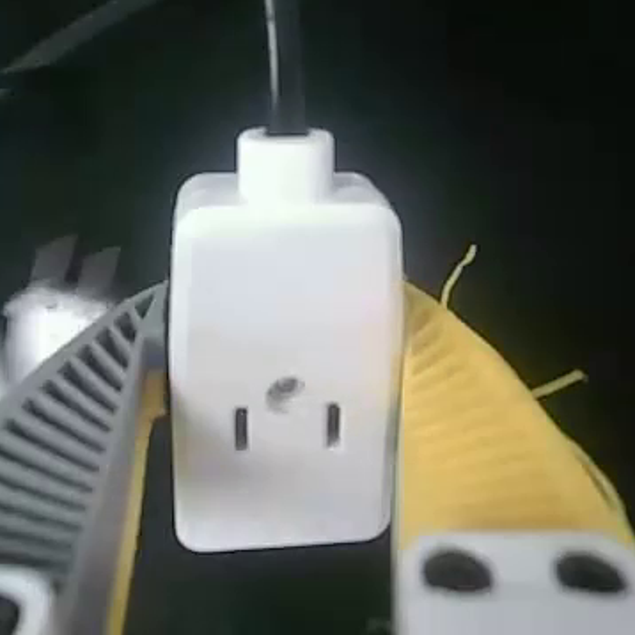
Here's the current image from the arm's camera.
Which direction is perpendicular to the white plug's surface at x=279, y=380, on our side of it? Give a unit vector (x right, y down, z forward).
x=0.08, y=0.29, z=-0.96

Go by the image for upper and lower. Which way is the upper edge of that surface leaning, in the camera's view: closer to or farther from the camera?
Closer

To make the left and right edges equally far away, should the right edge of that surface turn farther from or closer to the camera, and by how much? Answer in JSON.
{"turn": "closer", "degrees": 2}

